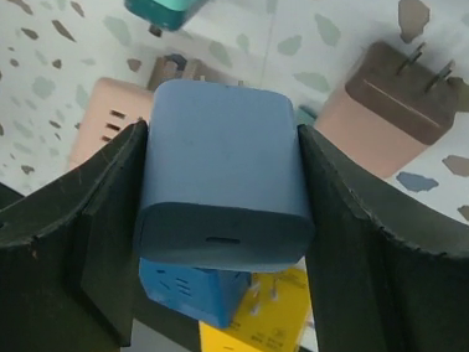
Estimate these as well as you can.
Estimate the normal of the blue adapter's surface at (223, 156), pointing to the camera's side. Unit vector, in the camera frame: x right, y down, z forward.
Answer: x=0.21, y=-0.60, z=-0.77
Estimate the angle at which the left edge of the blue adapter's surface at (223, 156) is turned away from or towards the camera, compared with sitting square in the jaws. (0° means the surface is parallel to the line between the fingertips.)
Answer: 11 degrees towards
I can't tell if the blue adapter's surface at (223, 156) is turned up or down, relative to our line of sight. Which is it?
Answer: up
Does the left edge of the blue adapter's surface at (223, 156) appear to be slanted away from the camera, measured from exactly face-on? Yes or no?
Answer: no
